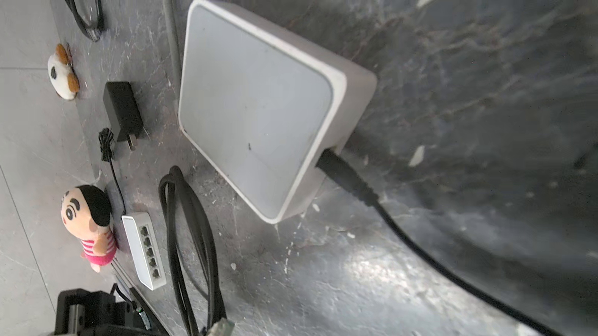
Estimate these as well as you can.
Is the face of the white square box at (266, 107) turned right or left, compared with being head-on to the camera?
Left
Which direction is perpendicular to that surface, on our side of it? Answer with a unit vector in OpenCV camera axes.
(-0.61, 0.14, -0.78)
